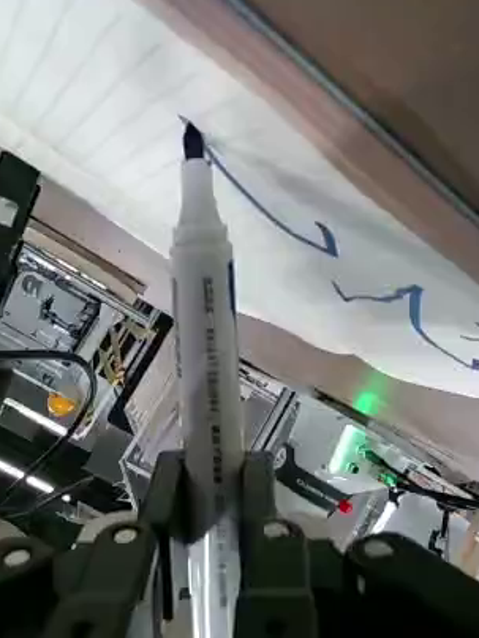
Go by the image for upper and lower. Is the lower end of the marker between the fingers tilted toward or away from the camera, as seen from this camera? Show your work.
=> Ends: lower x=221, y=636; upper x=194, y=120
Axis, upper to lower (right, down, forward): [0.05, 0.98, 0.17]
Result: away from the camera
